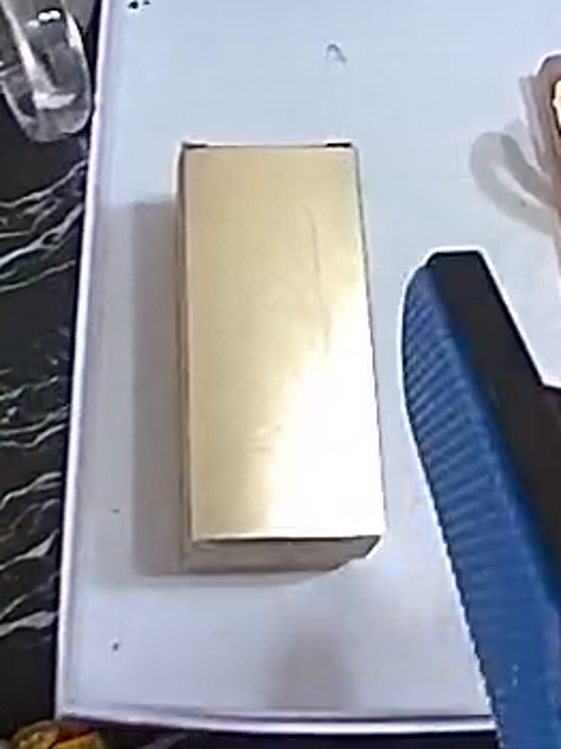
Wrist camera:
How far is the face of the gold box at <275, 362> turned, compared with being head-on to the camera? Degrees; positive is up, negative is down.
16
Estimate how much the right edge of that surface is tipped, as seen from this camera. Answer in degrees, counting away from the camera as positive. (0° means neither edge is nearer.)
6
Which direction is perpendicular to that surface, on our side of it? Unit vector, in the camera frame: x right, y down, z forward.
x=0.10, y=-0.27, z=-0.96
